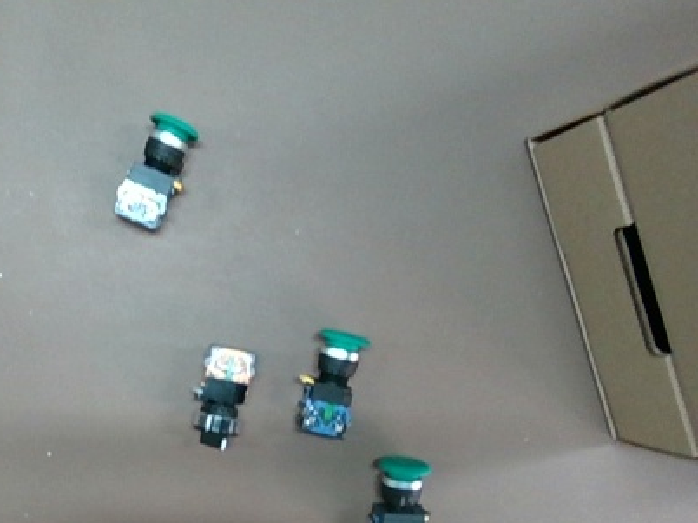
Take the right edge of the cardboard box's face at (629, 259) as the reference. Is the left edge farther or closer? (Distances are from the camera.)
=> farther
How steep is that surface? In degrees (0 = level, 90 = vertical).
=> 90 degrees
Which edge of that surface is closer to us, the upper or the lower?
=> upper
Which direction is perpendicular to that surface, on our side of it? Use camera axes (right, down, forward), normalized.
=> x=-0.91, y=0.31, z=-0.27
